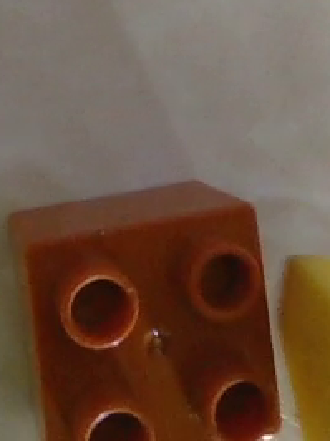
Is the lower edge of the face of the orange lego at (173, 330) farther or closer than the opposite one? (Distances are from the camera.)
Farther.

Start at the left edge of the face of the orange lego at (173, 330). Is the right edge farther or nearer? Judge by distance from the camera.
Farther.

